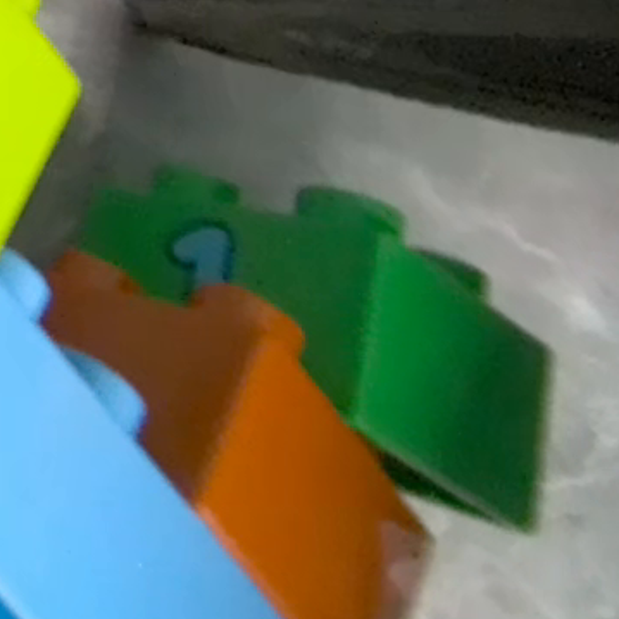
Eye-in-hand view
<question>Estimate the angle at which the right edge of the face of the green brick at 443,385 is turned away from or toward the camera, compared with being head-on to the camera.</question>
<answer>away from the camera by 63 deg</answer>
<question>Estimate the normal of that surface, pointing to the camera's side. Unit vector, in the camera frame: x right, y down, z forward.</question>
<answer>[0.86, 0.05, -0.50]</answer>
